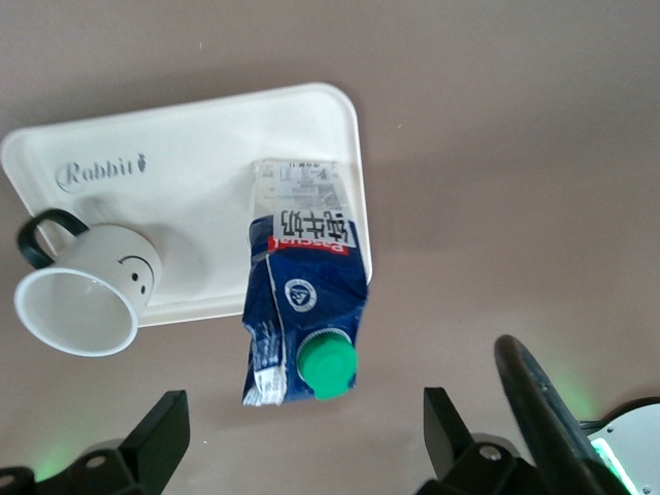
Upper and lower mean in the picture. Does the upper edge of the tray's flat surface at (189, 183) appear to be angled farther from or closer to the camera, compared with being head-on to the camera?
closer
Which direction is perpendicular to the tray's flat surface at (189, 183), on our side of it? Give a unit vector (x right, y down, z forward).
(0.03, 0.51, -0.86)
